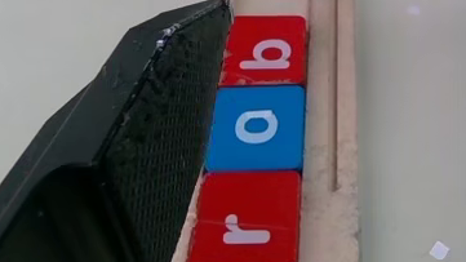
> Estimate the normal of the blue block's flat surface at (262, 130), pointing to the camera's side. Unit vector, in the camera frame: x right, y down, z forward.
(-0.17, -0.44, -0.88)
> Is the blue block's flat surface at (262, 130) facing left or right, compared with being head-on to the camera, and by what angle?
left by 8 degrees
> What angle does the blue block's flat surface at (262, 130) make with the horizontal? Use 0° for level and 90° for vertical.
1 degree
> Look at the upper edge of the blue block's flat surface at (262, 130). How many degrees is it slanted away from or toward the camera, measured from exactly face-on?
away from the camera by 26 degrees
